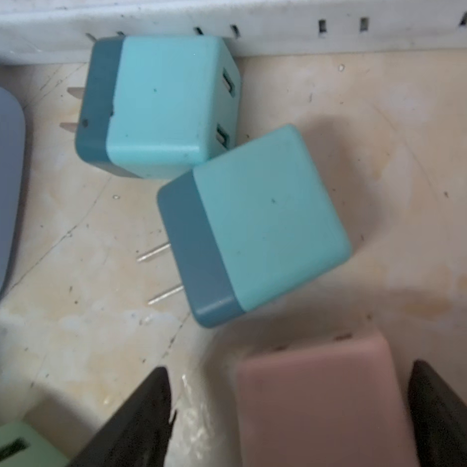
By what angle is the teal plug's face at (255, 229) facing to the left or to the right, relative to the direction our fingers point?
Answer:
12° to the left
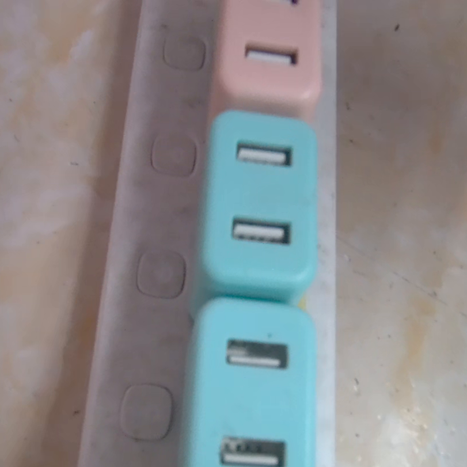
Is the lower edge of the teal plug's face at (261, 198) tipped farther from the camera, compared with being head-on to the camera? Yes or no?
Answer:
No
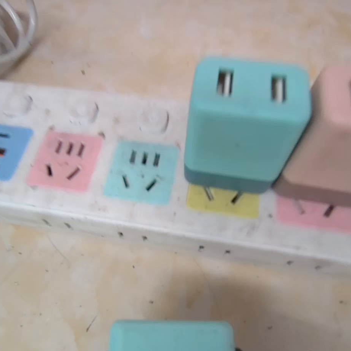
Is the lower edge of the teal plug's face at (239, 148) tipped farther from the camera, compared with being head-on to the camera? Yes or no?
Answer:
Yes
